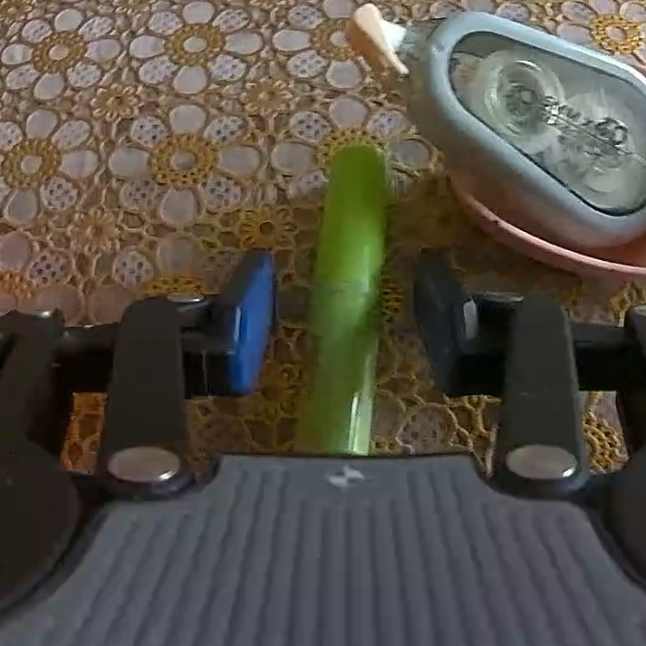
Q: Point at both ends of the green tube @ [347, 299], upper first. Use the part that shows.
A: [362, 142] and [332, 455]
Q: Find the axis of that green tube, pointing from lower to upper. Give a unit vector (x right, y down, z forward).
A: x=0.10, y=-0.93, z=0.36
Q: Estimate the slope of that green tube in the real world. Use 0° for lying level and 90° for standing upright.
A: 2°
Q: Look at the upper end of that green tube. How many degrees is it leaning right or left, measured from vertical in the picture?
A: right by 5°
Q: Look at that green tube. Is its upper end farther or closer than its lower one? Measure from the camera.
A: farther
